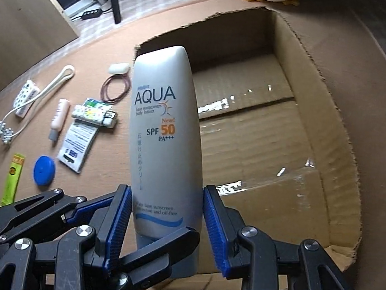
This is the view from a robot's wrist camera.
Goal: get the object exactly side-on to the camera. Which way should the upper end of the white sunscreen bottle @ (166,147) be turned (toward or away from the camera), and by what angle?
turn it 4 deg toward the camera
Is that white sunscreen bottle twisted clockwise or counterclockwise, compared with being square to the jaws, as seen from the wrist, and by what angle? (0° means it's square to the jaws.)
3 deg counterclockwise
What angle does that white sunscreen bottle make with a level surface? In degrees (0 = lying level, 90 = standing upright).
15 deg
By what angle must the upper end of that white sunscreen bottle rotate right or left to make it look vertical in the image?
turn it 3 deg right
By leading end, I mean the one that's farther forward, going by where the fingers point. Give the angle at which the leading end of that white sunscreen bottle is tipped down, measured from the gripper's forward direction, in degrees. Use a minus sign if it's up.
-68
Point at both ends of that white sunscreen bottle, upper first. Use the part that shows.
(161,46) and (171,248)
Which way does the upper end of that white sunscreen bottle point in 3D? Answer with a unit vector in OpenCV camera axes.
[-0.06, -1.00, 0.07]
